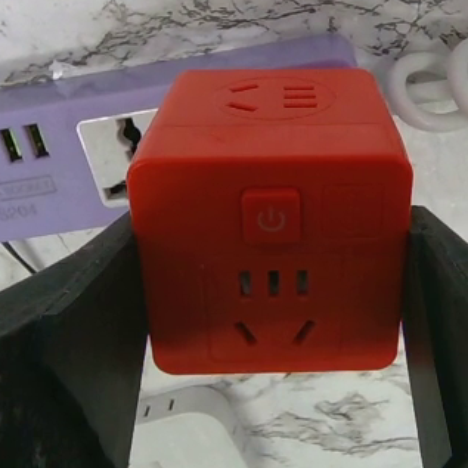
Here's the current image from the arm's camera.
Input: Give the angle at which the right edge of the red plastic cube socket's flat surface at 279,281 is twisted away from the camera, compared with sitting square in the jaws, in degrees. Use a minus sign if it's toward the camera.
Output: 4
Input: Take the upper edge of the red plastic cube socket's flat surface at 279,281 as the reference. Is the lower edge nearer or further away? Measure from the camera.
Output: Further away
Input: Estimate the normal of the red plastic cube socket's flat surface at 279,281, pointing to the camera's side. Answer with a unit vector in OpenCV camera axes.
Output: (-0.06, 0.53, -0.85)
